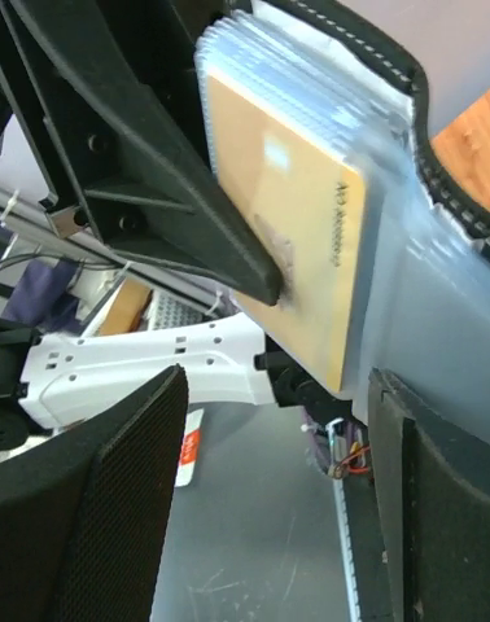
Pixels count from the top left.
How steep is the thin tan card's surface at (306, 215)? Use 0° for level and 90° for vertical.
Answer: 56 degrees
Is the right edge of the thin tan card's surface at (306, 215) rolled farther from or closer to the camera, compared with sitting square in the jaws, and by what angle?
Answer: closer by 46 degrees
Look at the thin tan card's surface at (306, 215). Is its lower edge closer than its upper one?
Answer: no
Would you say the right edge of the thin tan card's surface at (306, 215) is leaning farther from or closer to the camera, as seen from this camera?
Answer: closer
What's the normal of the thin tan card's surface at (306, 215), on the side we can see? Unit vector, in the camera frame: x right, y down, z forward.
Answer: [-0.76, 0.53, -0.37]
